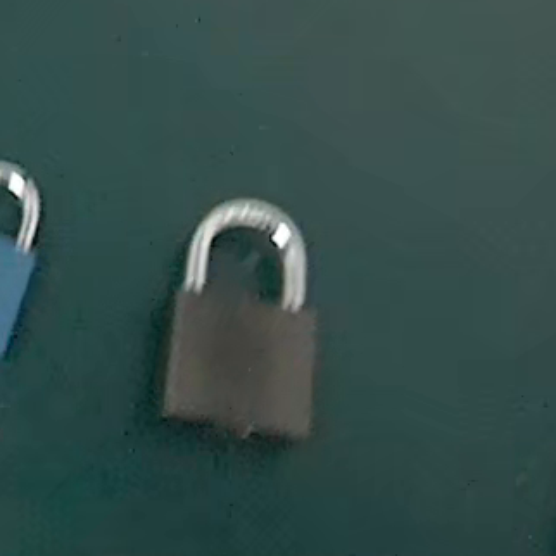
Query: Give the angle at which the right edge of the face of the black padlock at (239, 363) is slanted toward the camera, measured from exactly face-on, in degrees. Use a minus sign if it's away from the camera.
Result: -19
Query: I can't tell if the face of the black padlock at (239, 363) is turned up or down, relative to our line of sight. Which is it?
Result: up
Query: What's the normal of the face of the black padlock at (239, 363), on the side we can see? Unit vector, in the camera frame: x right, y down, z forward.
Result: [0.34, -0.34, -0.88]
